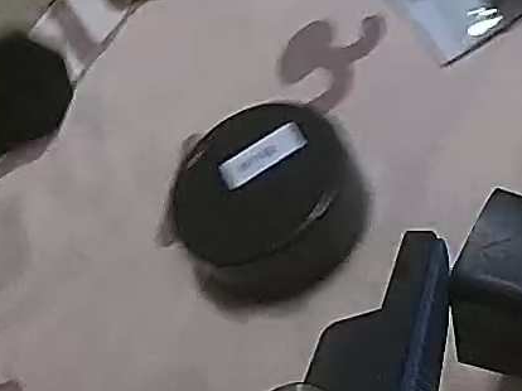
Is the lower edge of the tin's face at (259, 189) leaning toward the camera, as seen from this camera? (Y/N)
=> Y
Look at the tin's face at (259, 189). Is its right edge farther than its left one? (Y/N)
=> N
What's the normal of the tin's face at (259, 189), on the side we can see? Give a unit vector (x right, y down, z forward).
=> [-0.44, -0.55, -0.71]
